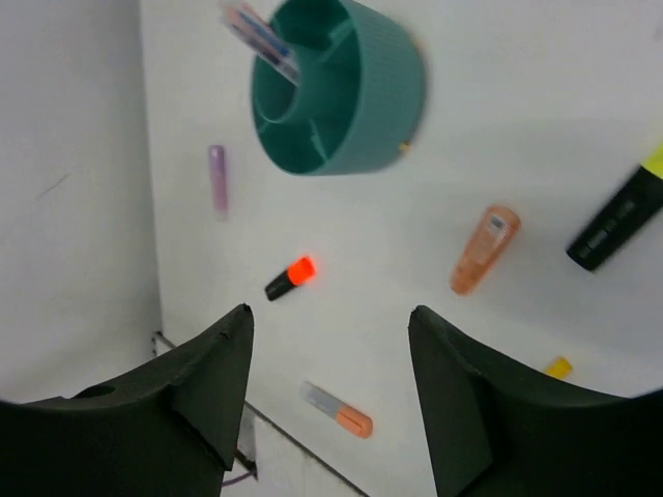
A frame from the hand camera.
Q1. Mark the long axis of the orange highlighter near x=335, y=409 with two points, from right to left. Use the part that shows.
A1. x=371, y=432 and x=301, y=387

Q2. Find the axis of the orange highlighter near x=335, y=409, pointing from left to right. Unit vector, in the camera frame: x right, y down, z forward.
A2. [0.66, 0.15, -0.73]

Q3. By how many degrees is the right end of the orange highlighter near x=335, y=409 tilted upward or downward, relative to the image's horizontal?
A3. Down by 33 degrees.

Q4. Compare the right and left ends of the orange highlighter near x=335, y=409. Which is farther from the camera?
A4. Left.

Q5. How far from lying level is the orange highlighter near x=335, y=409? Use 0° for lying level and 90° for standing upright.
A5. 2 degrees.

